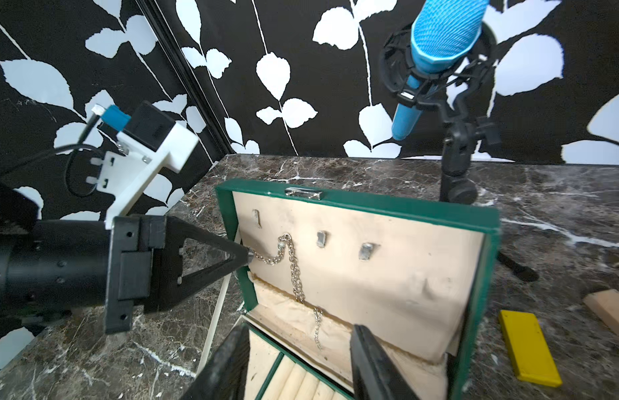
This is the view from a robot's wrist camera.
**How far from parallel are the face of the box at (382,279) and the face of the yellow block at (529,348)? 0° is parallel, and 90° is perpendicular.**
65 degrees

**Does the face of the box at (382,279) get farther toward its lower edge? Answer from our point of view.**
yes

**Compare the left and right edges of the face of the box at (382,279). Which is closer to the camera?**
the right edge

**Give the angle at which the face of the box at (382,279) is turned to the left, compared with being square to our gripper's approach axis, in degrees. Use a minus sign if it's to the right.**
36

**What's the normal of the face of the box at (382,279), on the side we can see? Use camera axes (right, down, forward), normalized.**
x=-0.55, y=0.32, z=-0.77

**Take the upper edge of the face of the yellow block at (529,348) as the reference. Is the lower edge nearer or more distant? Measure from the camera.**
nearer

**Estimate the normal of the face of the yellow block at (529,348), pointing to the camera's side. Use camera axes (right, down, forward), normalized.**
x=-0.30, y=-0.72, z=-0.62

